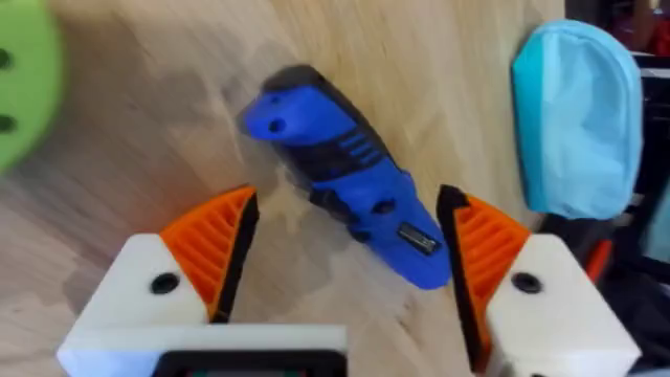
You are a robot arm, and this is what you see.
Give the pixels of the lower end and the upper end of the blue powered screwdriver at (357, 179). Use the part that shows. (440, 287) and (274, 73)
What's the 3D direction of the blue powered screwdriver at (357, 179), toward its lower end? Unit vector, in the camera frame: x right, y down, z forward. x=0.51, y=0.60, z=0.61
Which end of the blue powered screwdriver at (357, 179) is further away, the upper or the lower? the lower end
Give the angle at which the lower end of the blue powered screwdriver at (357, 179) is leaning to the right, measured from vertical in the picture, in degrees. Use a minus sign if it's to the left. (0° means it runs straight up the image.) 38
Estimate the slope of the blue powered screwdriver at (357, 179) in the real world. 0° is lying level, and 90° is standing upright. 3°
